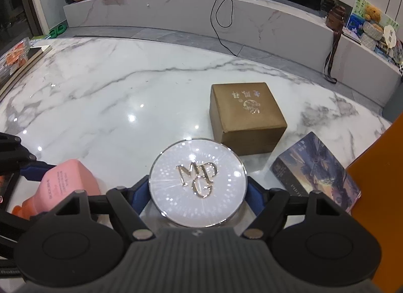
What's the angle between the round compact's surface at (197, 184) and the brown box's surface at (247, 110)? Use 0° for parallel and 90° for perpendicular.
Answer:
3 degrees
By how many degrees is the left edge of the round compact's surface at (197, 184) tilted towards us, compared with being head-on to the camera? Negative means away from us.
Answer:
-2
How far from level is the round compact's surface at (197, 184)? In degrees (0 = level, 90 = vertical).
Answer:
6 degrees
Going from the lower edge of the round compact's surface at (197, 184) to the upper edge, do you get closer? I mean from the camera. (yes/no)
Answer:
no
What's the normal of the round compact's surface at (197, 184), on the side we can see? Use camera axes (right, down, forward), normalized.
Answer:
(-0.01, -0.45, -0.89)
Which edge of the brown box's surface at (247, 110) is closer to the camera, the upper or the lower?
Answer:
the lower edge
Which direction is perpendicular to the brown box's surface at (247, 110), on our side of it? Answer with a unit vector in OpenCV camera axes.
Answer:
(0.01, -0.49, -0.87)
